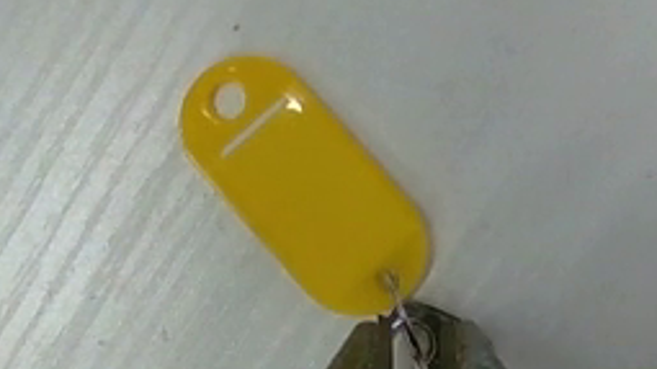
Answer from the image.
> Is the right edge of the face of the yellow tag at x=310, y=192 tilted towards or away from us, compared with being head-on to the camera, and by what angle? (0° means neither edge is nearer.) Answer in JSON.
{"direction": "towards", "degrees": 7}
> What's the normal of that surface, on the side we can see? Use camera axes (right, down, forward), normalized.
[-0.10, -0.05, -0.99]
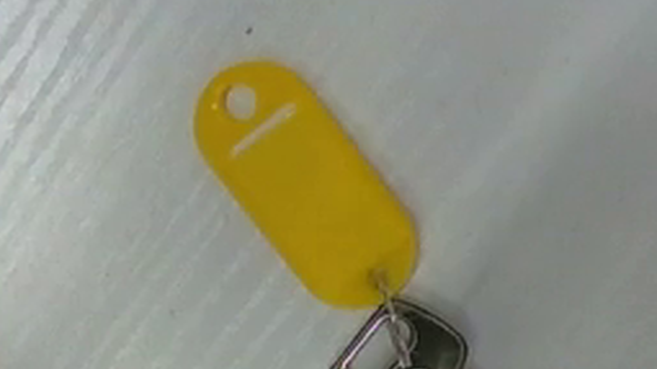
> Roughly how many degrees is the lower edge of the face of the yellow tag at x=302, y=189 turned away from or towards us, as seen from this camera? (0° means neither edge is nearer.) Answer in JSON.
{"direction": "away", "degrees": 4}
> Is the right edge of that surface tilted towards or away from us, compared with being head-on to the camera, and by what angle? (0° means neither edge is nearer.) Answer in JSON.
{"direction": "towards", "degrees": 3}
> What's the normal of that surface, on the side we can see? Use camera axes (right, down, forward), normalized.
[-0.03, 0.06, -1.00]
